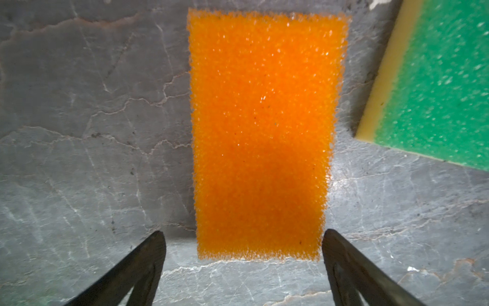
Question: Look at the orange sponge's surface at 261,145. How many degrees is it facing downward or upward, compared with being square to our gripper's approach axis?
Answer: up by 15 degrees

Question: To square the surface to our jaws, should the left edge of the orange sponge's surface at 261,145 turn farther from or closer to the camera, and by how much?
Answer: turn it farther from the camera by 2 degrees

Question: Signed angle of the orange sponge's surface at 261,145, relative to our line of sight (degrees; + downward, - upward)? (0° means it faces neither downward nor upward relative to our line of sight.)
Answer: 11

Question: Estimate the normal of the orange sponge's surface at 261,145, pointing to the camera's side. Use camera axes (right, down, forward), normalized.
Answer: [0.04, 0.23, -0.97]

